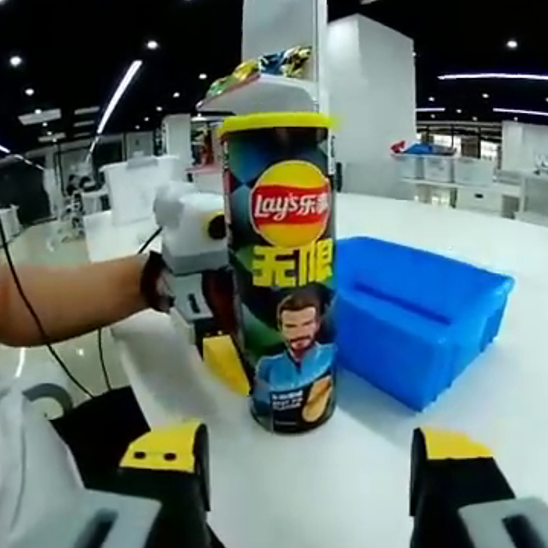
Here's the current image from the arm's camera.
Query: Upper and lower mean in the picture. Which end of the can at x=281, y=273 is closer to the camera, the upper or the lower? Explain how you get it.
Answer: Ends: upper x=269, y=113; lower x=299, y=432
Axis, lower to upper (right, down, forward): x=-0.10, y=-0.93, z=-0.36
Result: the upper end
